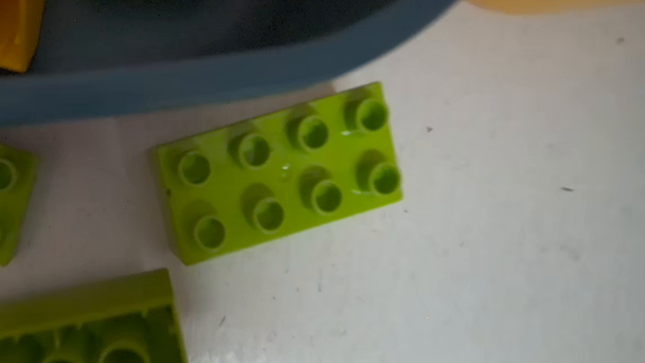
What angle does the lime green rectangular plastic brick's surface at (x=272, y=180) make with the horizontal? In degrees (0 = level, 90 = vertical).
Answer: 1 degree.
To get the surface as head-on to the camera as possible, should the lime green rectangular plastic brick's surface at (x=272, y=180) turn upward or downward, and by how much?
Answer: Turn it 2 degrees up.
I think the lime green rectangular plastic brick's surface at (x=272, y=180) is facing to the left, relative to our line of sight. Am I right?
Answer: No.
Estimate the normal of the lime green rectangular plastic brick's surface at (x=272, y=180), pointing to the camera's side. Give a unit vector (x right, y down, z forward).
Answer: x=0.54, y=0.03, z=-0.84
